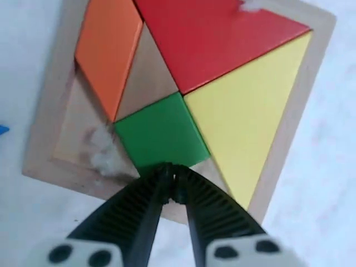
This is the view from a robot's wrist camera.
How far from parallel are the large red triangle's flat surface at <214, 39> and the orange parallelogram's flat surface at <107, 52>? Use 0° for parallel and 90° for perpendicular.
1 degree.
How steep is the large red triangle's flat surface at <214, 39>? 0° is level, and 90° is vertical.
1 degree.
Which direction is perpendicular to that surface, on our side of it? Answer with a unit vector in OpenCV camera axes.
x=0.04, y=0.15, z=-0.99
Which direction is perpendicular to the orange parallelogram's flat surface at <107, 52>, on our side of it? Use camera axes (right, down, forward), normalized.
x=0.04, y=0.17, z=-0.99
